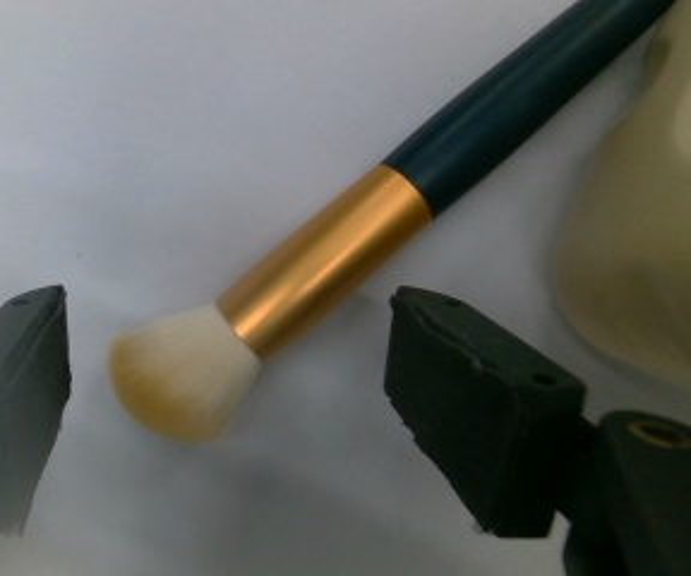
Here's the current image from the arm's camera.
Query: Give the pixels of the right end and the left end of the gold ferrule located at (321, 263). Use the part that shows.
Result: (414, 186) and (236, 332)
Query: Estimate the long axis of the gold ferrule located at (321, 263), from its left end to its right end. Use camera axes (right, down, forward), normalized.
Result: x=0.76, y=-0.64, z=0.12
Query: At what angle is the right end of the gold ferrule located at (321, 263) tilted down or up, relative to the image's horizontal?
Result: Up by 39 degrees.
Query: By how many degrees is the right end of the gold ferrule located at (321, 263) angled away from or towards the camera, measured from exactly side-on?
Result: Away by 7 degrees.
